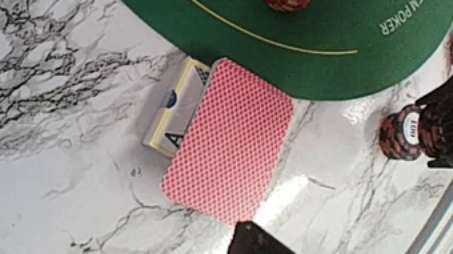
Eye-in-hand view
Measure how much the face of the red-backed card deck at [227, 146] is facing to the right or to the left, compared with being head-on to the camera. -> 23 degrees right
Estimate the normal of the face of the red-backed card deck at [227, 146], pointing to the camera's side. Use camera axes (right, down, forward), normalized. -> x=0.40, y=-0.03, z=-0.92
